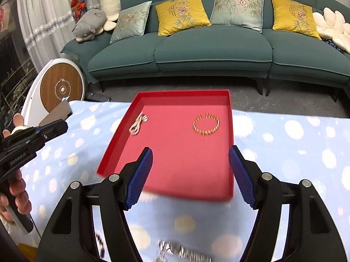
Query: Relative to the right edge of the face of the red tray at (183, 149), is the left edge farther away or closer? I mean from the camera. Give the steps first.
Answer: Normal (right, down, forward): x=-0.21, y=-0.60, z=-0.77
Result: Farther away.
